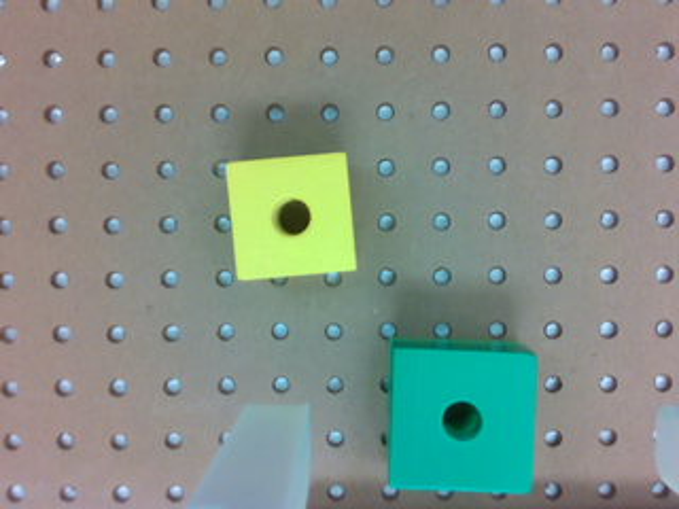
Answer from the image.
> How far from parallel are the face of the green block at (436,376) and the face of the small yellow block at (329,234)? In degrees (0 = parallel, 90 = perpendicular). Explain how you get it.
Normal (right, down, forward): [-0.01, 0.06, -1.00]
Other normal: [0.01, 0.05, -1.00]
Result: 1 degree
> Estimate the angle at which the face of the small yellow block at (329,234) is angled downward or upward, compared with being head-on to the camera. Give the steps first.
Normal (right, down, forward): [0.01, 0.05, -1.00]
Result: 1 degree down
